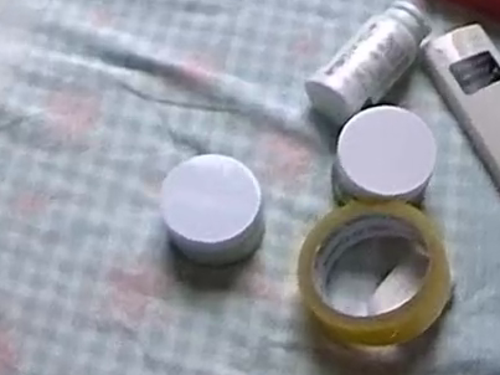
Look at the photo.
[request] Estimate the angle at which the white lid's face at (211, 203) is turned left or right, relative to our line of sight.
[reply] Left by 7 degrees
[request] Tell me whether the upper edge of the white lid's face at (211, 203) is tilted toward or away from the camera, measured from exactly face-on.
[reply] Away
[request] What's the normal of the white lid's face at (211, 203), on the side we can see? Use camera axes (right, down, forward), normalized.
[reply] (-0.07, -0.44, -0.89)
